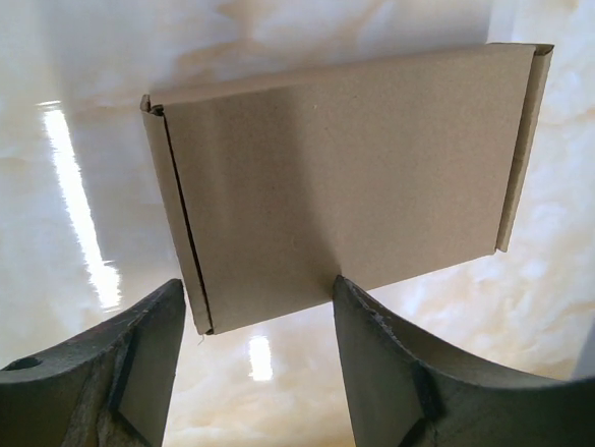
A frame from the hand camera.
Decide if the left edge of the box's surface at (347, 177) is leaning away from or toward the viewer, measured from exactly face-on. toward
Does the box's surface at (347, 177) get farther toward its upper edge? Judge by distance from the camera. no
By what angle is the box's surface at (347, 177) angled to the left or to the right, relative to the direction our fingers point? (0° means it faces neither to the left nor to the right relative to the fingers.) right by 17°
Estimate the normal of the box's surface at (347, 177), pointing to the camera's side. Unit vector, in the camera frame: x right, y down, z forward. [0.34, 0.40, -0.85]
